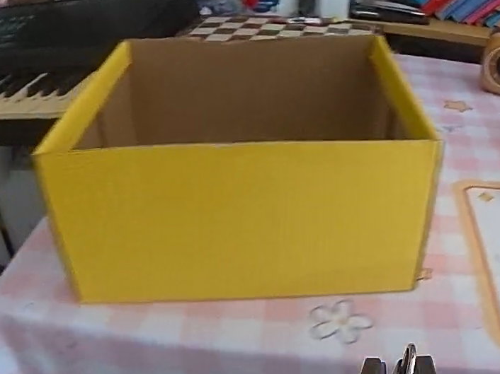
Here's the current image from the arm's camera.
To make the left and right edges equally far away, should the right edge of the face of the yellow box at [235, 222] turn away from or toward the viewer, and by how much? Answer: Turn it away from the viewer by 3°
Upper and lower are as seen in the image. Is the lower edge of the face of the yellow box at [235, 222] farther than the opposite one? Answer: Yes
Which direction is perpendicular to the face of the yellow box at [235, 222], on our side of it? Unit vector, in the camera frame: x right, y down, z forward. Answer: [-0.03, 0.54, -0.84]
